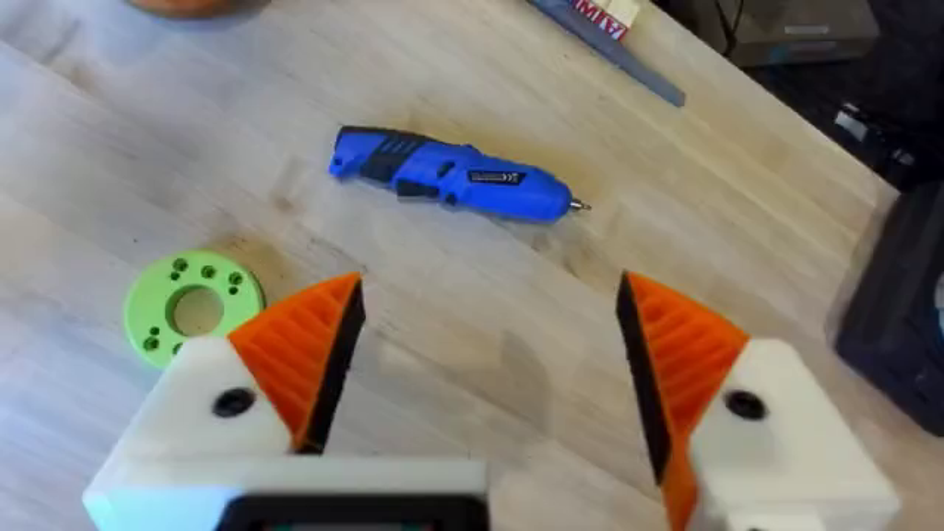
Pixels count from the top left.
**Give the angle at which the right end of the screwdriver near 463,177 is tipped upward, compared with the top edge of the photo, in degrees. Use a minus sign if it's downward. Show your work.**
Ends: right 588,210; left 334,144
Result: -15

